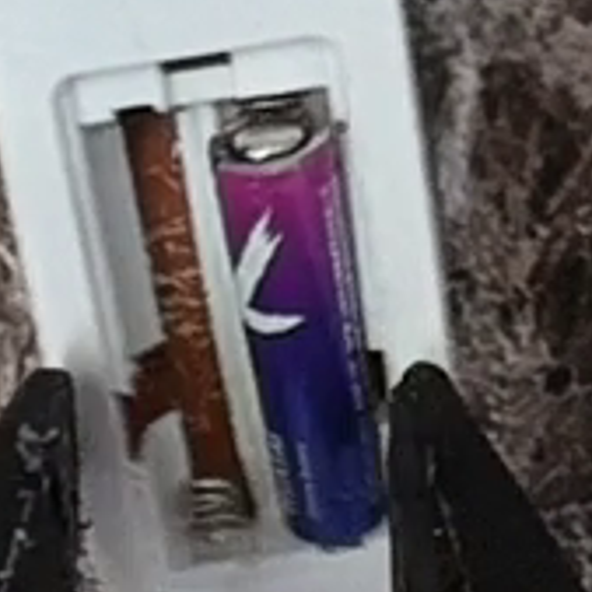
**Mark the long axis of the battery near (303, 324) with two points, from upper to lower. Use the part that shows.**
(266, 101) and (341, 547)

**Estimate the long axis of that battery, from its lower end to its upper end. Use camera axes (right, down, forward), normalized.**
[-0.15, -0.91, -0.38]

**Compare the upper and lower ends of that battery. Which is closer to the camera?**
upper

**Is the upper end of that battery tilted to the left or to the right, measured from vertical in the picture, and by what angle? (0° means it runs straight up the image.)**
9° left

